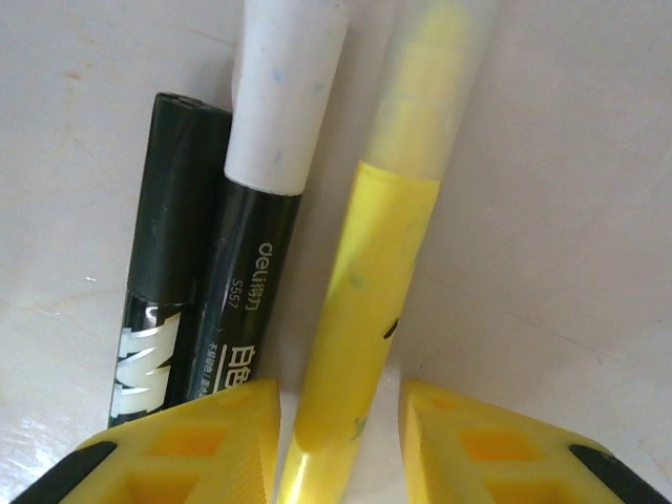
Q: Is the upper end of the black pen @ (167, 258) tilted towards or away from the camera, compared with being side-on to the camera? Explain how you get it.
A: Ends: upper (190, 98); lower (145, 426)
Axis, lower to upper (right, down, forward): (0.25, -0.92, -0.31)
Result: towards the camera
